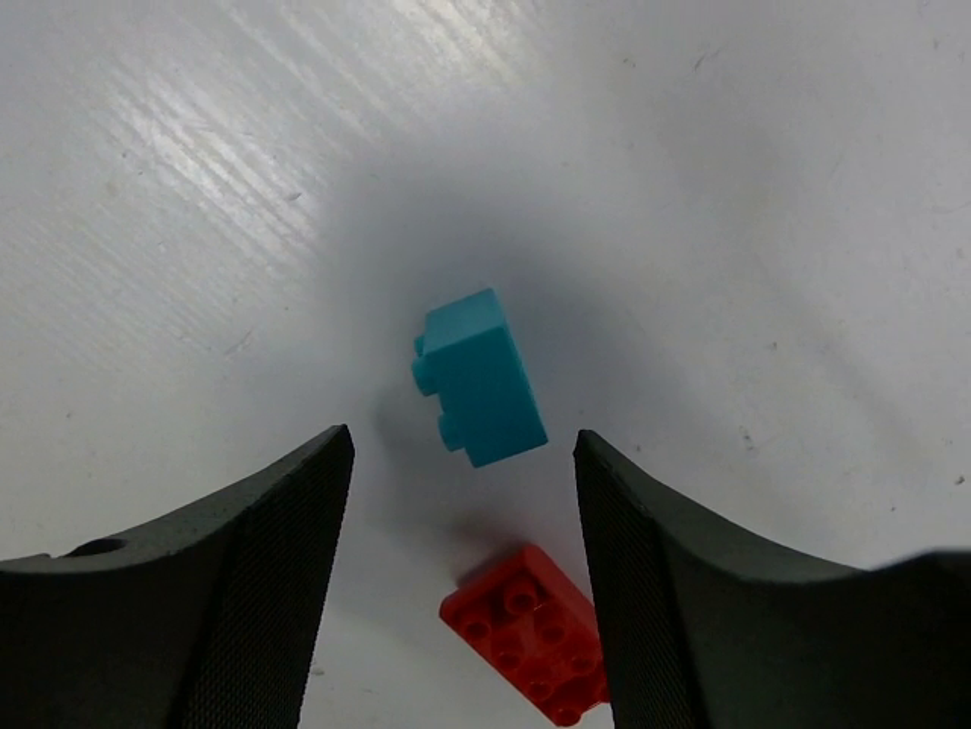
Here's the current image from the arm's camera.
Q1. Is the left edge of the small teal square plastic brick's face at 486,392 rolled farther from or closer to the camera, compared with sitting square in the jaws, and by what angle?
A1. Closer by 2°.

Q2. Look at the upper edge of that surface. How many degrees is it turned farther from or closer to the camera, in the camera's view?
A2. Closer by 23°.

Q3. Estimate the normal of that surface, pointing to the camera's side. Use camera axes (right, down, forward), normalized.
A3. [0.03, 0.35, -0.94]

